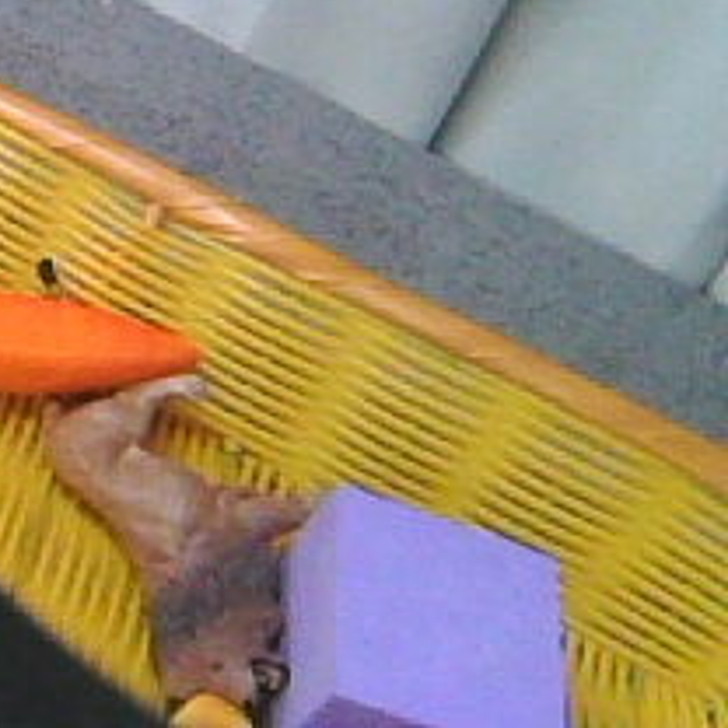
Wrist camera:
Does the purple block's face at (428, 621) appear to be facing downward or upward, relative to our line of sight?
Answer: up
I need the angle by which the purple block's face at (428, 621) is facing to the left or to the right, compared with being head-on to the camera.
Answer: 24 degrees right
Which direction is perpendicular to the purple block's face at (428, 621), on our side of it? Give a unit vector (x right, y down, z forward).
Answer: (0.35, -0.51, -0.78)
